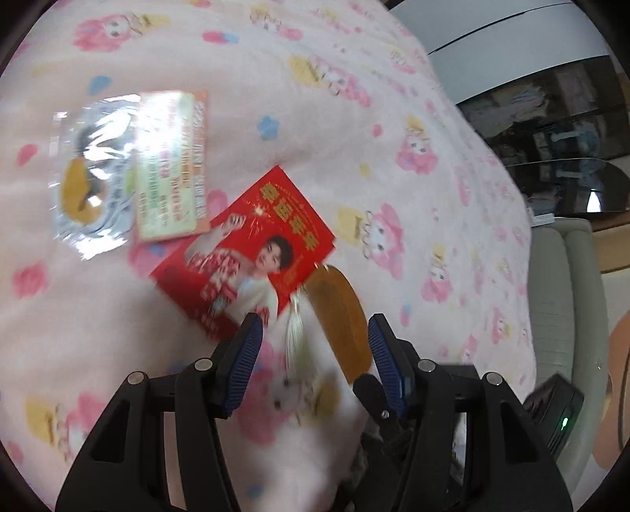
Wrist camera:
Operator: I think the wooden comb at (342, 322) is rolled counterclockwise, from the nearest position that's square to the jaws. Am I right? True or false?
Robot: True
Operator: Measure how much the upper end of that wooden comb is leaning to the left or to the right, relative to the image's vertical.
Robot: To the left by 19 degrees
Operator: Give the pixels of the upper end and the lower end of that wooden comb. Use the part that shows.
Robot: (322, 265) and (362, 380)
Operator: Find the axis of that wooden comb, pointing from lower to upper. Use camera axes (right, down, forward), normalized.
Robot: (-0.33, -0.94, -0.06)
